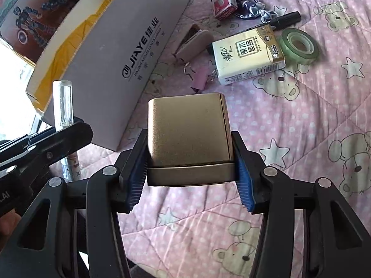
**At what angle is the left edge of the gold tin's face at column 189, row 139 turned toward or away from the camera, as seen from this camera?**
away by 7°

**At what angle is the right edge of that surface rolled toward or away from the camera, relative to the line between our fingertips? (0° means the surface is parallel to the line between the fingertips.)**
toward by 7°

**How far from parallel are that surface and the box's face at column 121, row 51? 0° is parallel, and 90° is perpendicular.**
72°

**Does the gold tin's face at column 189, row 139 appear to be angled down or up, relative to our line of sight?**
up

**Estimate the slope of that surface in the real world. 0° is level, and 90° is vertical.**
21°

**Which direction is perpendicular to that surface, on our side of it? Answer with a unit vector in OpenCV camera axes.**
(-0.14, -0.18, -0.97)

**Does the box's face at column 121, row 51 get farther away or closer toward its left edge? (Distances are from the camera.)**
closer

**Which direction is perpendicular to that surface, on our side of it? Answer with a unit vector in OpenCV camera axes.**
(0.83, 0.26, -0.49)

